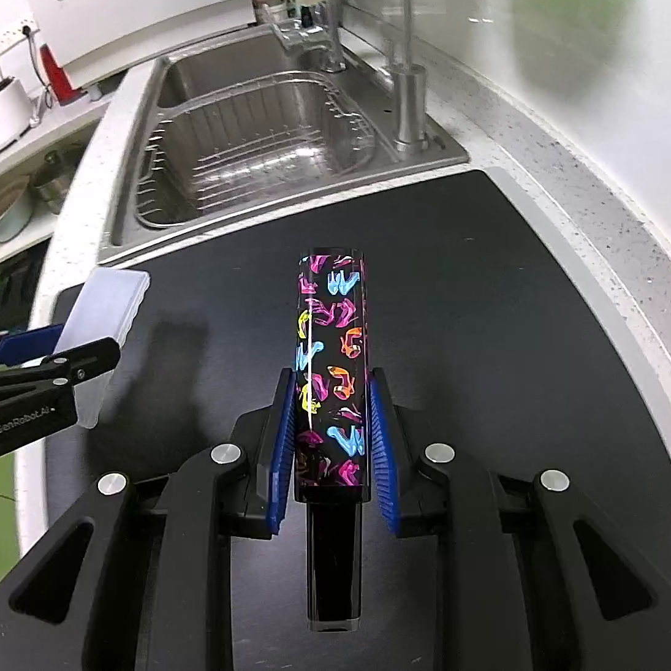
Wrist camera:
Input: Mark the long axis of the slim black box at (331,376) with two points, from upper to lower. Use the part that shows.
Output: (329,247) and (333,504)
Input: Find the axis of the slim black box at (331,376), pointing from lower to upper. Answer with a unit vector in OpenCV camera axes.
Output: (-0.02, -0.96, 0.29)
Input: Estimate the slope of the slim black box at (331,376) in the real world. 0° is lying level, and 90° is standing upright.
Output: 12 degrees
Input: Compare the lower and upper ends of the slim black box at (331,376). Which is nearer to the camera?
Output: lower
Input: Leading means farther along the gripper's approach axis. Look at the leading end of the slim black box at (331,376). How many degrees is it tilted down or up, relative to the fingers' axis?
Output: 51 degrees up
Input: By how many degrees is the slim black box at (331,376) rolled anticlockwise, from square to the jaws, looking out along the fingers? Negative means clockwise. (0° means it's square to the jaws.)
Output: 1
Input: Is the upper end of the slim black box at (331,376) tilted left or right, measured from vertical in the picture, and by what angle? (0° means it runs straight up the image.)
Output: 1 degree left
